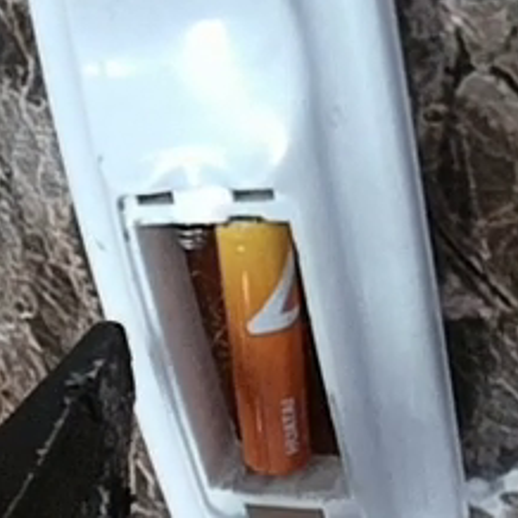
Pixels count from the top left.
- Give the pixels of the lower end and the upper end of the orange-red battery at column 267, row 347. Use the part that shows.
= column 278, row 475 and column 258, row 220
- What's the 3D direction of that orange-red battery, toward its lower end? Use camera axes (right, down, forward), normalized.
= [0.05, 0.88, 0.47]
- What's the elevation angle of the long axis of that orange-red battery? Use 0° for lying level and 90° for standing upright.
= 1 deg
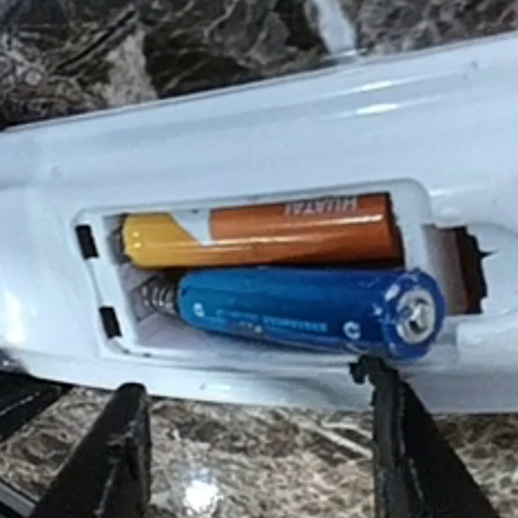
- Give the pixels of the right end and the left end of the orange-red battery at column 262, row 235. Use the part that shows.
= column 399, row 225 and column 124, row 241
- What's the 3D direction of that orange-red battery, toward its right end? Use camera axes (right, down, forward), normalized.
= [0.85, -0.03, -0.52]
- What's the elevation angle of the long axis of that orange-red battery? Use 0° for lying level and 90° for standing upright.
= 0 deg
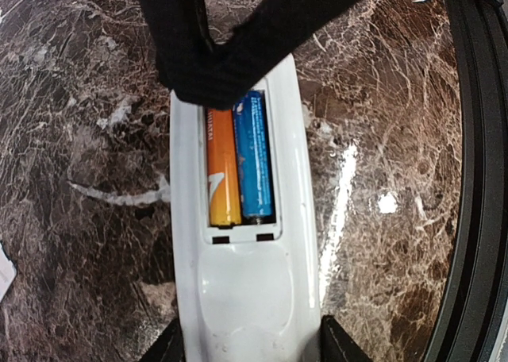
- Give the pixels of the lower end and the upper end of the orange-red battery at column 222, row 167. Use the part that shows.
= column 227, row 226 and column 217, row 109
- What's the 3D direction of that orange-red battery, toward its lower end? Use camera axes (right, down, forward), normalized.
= [0.10, 0.98, -0.18]
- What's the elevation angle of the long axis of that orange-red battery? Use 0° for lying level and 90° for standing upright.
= 0 deg
